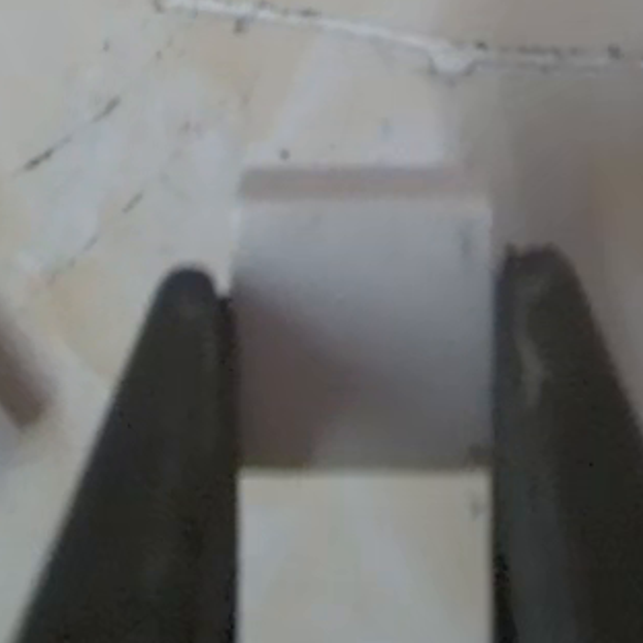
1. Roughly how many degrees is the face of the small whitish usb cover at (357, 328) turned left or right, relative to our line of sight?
3° right.
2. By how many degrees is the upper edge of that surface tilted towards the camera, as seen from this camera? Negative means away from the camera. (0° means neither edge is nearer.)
16
